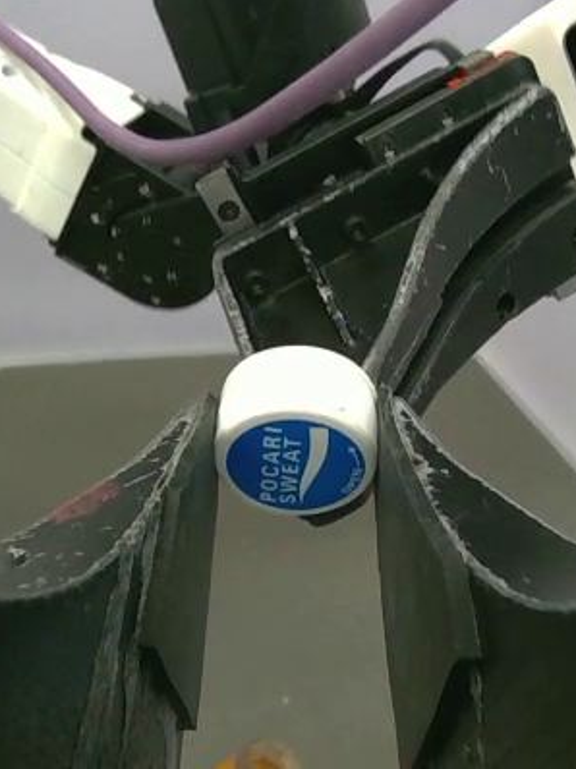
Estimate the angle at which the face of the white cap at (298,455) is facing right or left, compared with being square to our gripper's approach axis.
1° right.
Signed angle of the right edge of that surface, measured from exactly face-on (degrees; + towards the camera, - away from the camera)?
0
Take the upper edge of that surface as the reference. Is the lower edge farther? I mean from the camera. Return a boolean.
True
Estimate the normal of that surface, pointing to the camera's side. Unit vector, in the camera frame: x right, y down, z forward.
[-0.02, 0.48, -0.88]
